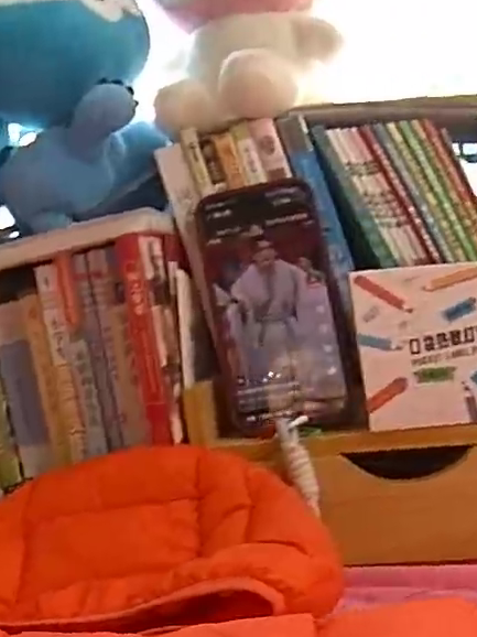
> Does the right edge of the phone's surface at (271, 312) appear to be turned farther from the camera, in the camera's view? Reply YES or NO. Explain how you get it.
Normal (right, down, forward): (-0.21, -0.22, -0.95)
Result: NO
